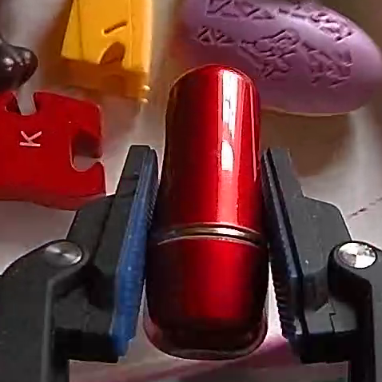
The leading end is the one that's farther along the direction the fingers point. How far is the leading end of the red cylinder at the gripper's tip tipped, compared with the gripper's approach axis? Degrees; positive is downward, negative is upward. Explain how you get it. Ends: upper (212, 65); lower (205, 358)
Axis, lower to upper (right, down, forward): (0.04, -0.90, 0.43)
Fingers: (0.02, -0.56, 0.83)
Result: -30
